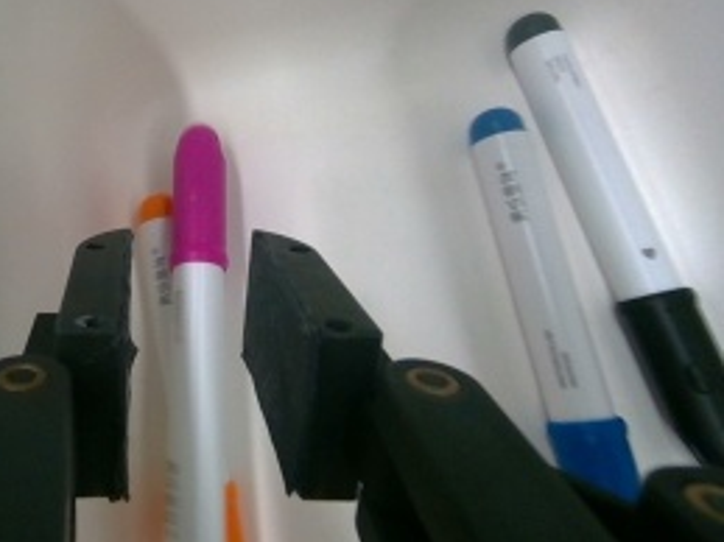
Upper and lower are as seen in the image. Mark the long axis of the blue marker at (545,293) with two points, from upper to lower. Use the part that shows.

(492,109) and (606,501)

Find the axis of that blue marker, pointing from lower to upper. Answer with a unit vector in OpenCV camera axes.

[-0.18, -0.97, 0.18]

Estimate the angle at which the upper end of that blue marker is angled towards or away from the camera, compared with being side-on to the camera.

6 deg away

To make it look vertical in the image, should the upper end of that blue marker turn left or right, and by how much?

turn it 16 deg right

